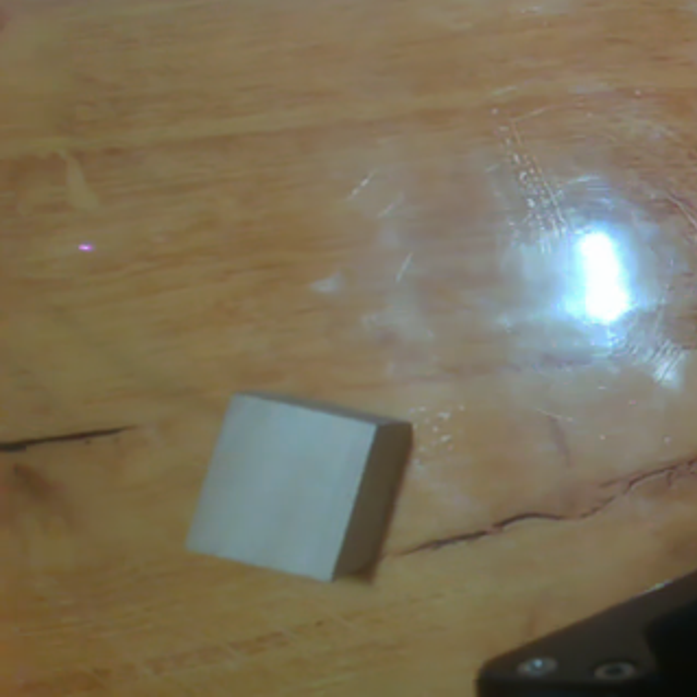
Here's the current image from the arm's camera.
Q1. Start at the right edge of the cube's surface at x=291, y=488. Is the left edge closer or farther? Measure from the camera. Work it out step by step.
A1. Normal (right, down, forward): (-0.30, -0.05, -0.95)
Result: farther

